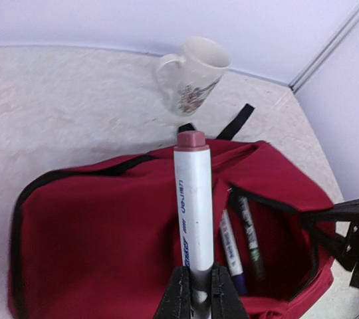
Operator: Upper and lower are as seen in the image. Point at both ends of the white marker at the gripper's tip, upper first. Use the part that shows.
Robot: <193, 131> and <202, 318>
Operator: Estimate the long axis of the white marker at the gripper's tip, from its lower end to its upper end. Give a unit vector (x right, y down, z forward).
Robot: [-0.06, -0.99, -0.12]
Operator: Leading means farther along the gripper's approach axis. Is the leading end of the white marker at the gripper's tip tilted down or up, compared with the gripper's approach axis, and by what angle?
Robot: 71 degrees up
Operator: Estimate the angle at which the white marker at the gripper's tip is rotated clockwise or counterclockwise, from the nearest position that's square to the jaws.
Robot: 1 degree counterclockwise
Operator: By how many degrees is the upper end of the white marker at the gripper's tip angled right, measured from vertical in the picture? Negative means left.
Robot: -3
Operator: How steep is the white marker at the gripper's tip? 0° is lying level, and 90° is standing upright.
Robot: 35 degrees
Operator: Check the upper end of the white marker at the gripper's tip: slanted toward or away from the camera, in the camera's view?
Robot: toward the camera
